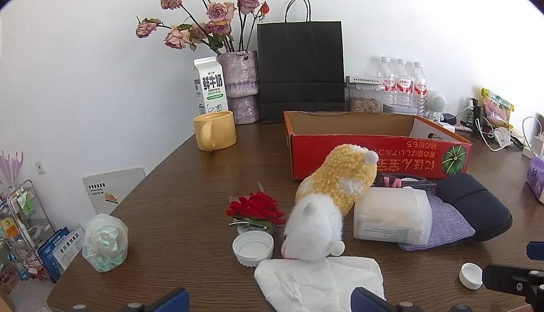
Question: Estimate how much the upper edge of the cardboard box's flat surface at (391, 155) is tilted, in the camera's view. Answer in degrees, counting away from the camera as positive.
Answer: -24

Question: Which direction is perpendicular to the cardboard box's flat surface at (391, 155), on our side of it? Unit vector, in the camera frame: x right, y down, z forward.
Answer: x=-0.01, y=0.37, z=-0.93

